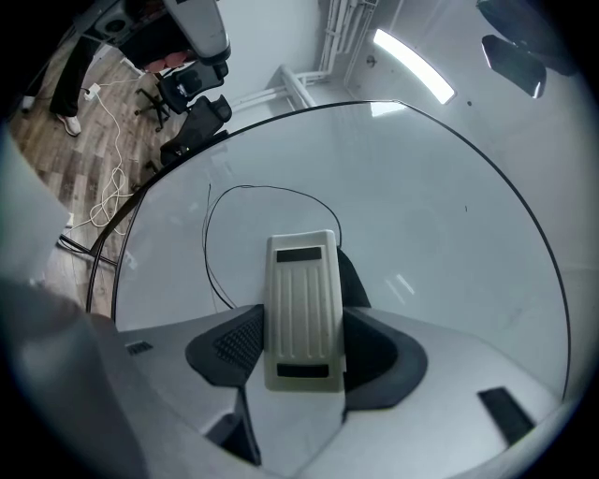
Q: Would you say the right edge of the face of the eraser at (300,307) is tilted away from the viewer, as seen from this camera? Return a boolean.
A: false
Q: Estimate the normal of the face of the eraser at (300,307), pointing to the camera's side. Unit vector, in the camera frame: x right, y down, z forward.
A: [-0.17, -0.41, -0.89]
